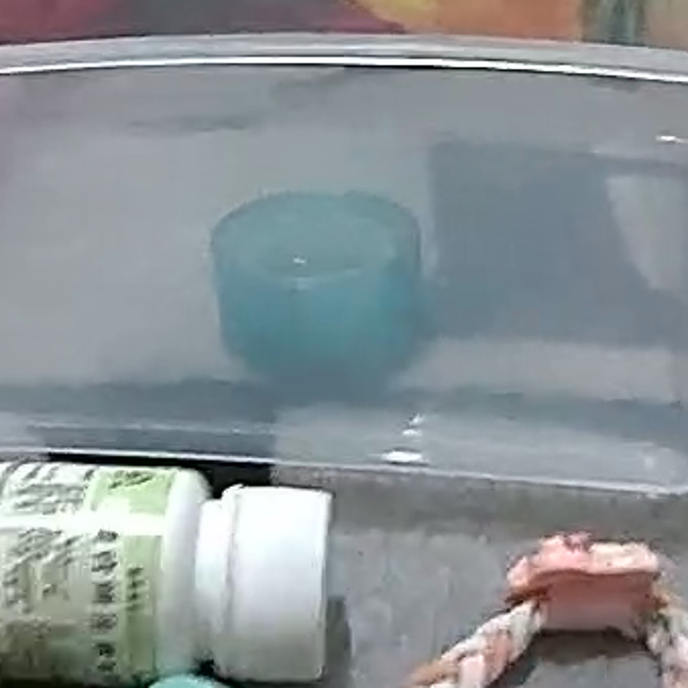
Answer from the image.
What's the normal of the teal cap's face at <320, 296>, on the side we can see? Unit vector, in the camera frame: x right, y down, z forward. [-0.12, 0.56, -0.82]
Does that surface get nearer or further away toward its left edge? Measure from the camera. Further away
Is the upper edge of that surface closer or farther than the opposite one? Closer
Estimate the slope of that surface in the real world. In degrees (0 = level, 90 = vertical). 88°
